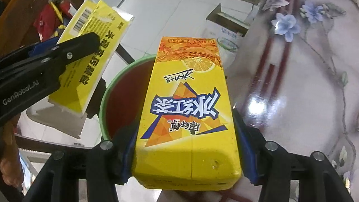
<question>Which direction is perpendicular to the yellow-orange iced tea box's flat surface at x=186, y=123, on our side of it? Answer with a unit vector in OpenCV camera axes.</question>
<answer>(0.00, -0.65, -0.76)</answer>
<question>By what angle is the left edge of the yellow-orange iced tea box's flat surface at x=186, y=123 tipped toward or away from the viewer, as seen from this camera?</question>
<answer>2° toward the viewer</answer>
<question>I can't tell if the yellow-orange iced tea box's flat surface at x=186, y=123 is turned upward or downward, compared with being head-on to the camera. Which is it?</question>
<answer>upward</answer>
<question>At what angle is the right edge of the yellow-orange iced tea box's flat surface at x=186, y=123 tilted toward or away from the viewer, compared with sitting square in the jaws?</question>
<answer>2° away from the viewer</answer>
